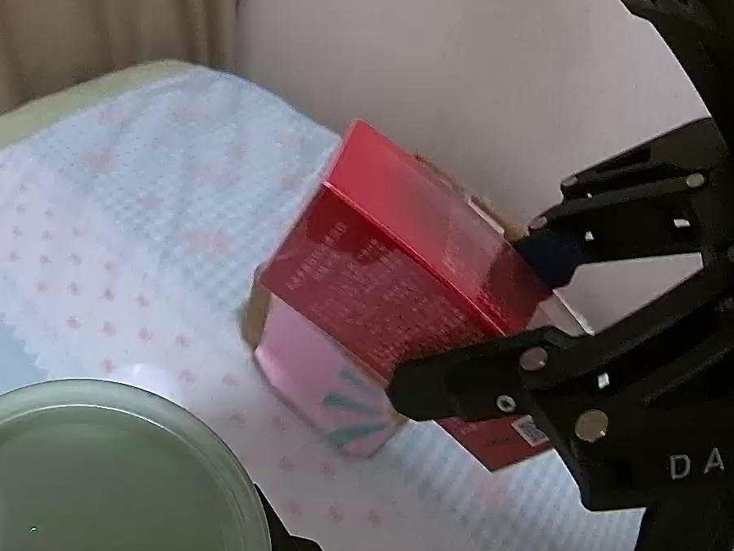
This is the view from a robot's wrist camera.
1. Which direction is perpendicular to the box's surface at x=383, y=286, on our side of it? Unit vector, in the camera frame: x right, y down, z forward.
[-0.14, 0.52, -0.84]
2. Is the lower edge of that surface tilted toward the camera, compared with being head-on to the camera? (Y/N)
N
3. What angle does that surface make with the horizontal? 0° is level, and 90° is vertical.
81°
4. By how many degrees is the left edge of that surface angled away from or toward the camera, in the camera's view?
8° away
